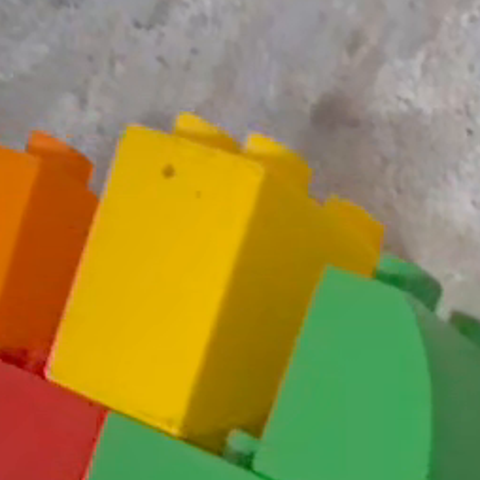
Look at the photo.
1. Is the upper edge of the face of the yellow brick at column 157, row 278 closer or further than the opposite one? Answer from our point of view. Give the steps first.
Normal (right, down, forward): x=-0.72, y=-0.36, z=-0.59
Result: further
